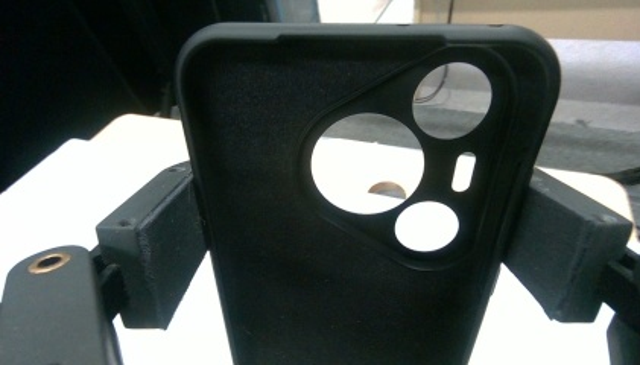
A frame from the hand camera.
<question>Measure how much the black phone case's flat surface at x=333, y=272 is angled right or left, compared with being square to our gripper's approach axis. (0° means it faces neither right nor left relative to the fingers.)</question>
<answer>left by 3°</answer>
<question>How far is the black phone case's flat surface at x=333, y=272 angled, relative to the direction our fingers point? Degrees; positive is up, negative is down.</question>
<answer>-5</answer>
